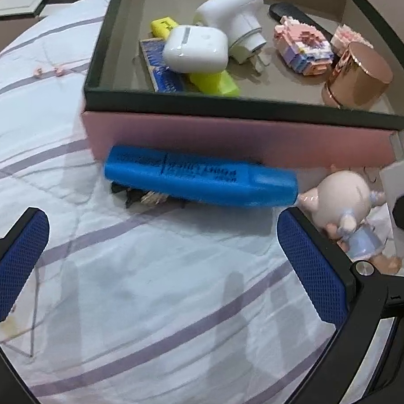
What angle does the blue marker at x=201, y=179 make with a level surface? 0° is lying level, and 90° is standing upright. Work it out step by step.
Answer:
Ends: right x=297, y=193; left x=105, y=161
Axis, left to right (right, down, forward): [0.98, 0.17, 0.06]
Up: [0.21, -0.36, -0.91]
Result: 5°
